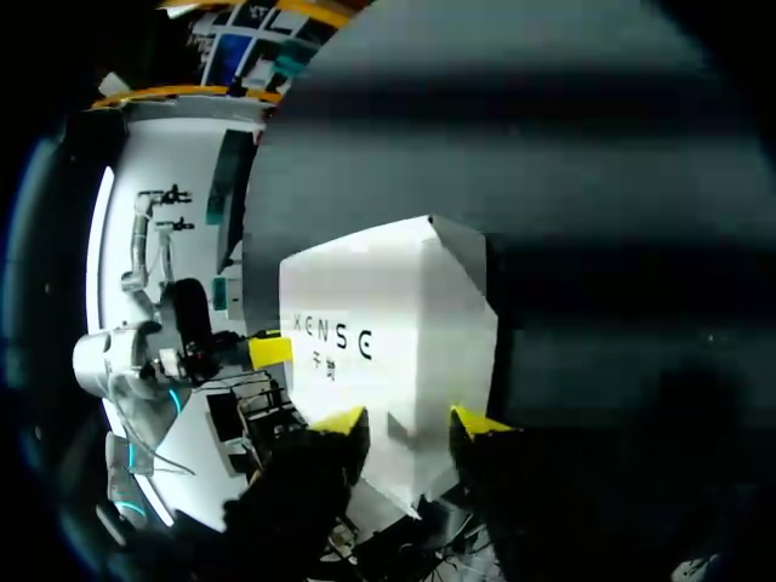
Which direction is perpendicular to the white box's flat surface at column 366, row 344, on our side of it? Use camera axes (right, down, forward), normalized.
x=-0.77, y=0.00, z=-0.64
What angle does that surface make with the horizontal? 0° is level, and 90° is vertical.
2 degrees
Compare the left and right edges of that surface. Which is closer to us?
right
